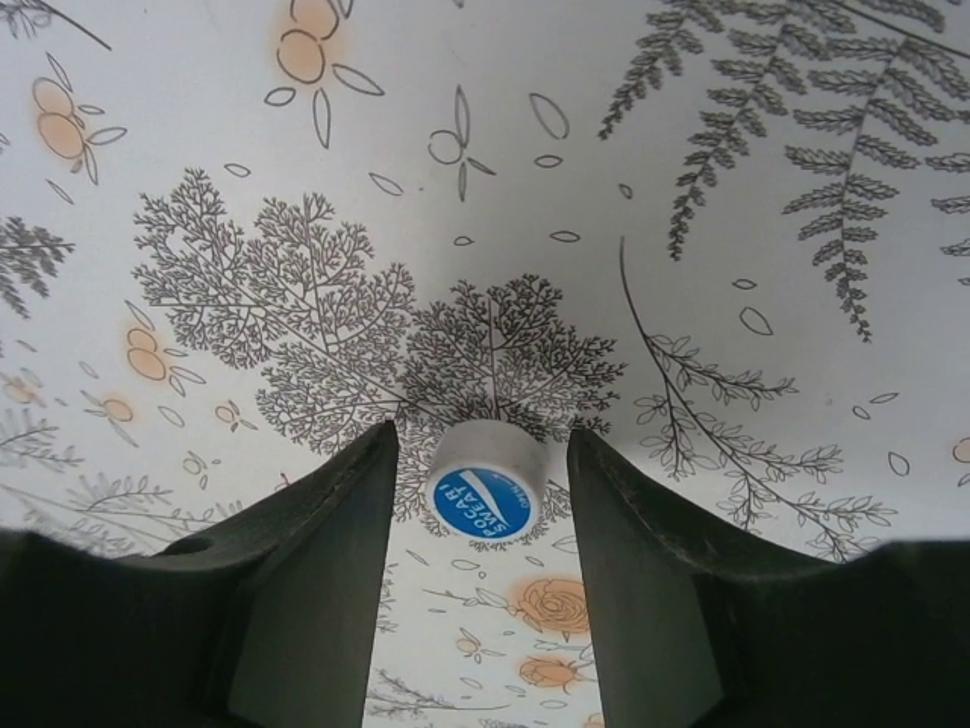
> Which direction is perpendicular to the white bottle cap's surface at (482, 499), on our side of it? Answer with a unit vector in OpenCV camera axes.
x=-0.18, y=0.53, z=-0.83
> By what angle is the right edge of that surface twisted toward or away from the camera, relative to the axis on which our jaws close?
10° toward
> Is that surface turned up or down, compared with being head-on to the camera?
Down
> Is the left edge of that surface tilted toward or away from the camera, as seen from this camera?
Away
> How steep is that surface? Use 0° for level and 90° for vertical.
1°
